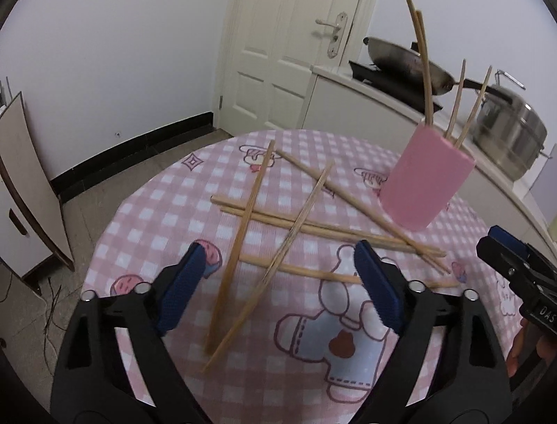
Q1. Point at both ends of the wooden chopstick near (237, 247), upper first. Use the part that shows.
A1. (272, 139) and (206, 353)

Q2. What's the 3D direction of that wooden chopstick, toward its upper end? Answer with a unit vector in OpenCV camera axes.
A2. [0.14, -0.73, 0.67]

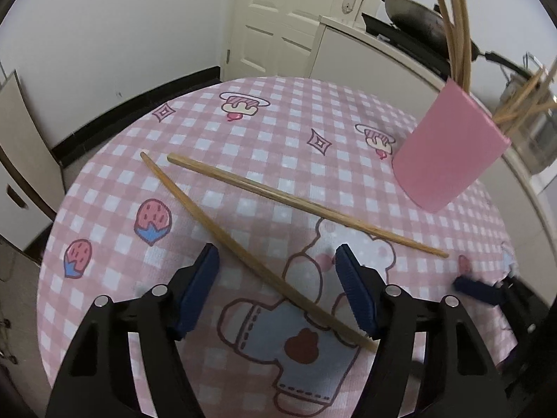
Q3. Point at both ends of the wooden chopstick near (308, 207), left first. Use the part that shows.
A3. (167, 155) and (448, 256)

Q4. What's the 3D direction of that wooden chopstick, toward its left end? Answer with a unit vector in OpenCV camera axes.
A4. [-0.94, -0.34, -0.01]

